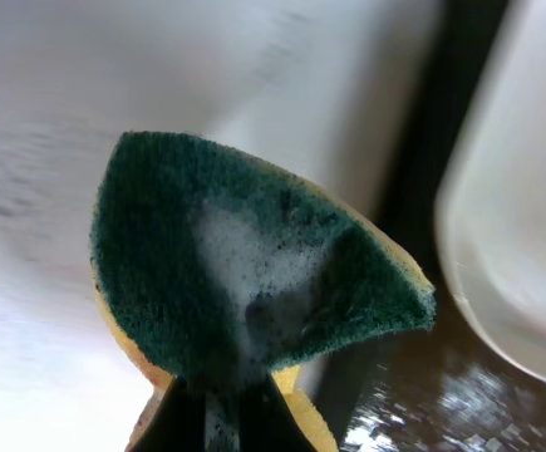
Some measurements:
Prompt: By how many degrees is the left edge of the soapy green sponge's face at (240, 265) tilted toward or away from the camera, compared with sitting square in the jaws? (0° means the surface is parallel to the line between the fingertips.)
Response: 2° toward the camera

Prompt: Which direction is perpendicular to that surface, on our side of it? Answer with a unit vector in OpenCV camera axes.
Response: x=0.15, y=-0.13, z=-0.98

